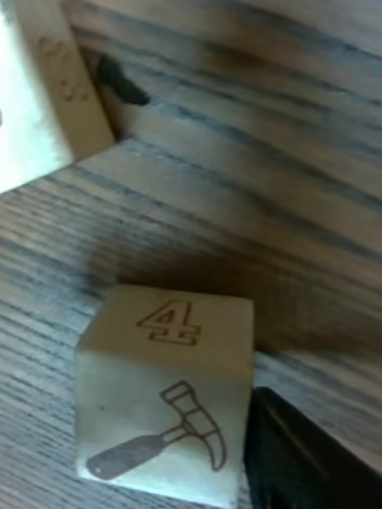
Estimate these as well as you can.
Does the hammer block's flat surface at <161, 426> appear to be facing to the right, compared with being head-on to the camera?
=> no
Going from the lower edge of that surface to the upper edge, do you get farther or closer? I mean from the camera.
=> closer
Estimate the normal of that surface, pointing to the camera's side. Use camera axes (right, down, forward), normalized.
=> (-0.10, 0.29, -0.95)
